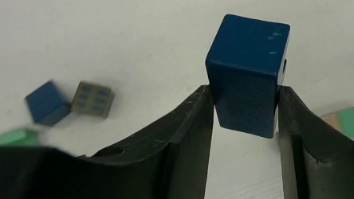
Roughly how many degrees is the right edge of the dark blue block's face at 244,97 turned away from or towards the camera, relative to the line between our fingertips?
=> towards by 15 degrees
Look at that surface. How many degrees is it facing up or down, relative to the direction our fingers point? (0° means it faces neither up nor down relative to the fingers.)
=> down by 6 degrees
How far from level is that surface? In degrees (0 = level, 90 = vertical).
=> 77 degrees
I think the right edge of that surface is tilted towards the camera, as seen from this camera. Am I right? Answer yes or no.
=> yes
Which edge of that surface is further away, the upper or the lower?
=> lower
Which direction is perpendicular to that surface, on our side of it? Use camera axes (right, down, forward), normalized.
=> [-0.37, 0.85, -0.37]
